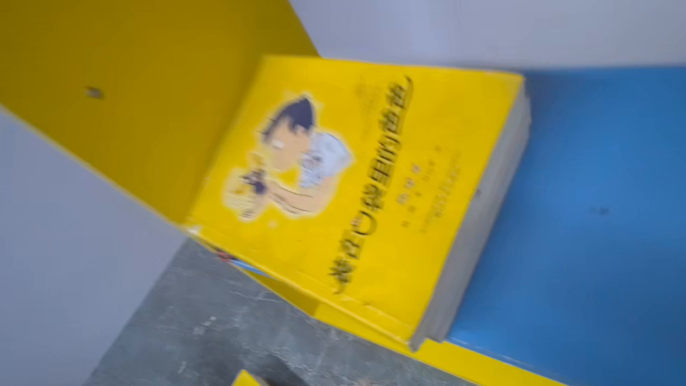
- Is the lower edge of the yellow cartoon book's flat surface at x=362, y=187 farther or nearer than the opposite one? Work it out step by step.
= Normal (right, down, forward): [-0.52, -0.46, -0.72]
Result: nearer
